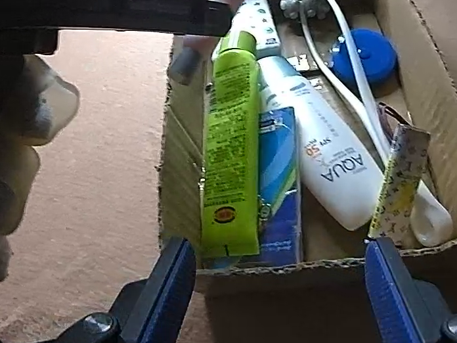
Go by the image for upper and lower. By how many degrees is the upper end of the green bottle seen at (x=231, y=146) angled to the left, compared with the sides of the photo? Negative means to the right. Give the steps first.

Ends: upper (x=238, y=31); lower (x=227, y=260)
Result: -3

